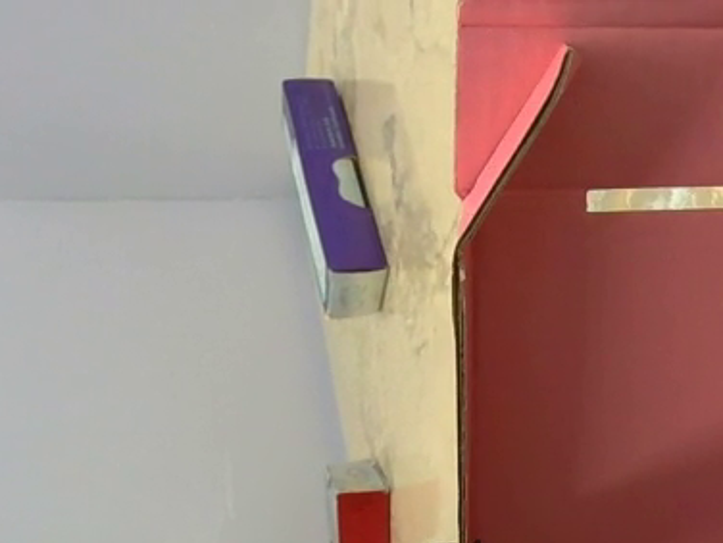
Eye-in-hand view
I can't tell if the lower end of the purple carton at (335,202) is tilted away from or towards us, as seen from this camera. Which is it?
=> Towards us.
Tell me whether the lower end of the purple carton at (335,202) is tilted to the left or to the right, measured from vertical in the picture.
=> To the right.
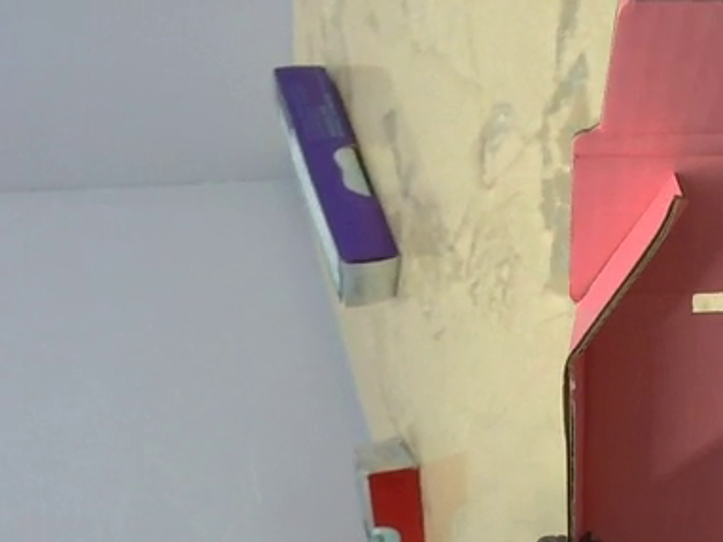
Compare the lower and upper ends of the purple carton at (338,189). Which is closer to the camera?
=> The lower end.
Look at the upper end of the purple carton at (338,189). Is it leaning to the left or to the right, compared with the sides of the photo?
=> To the left.
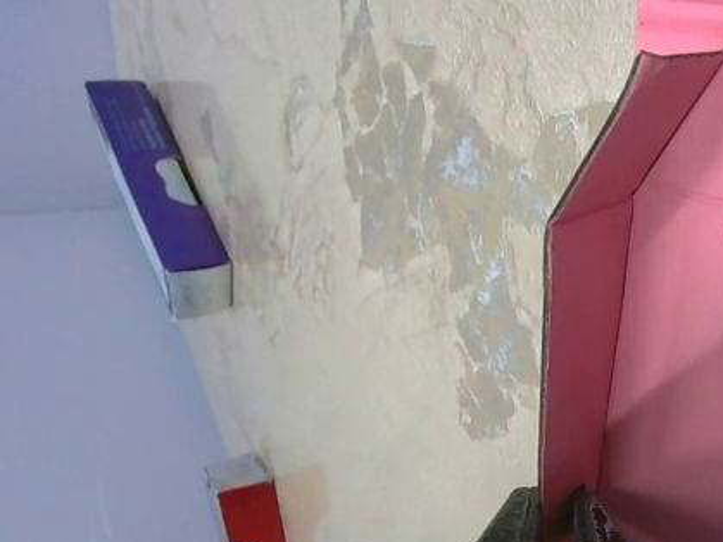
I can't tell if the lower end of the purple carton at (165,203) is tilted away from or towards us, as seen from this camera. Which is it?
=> Towards us.
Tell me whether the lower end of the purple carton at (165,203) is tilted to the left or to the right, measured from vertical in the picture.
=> To the right.
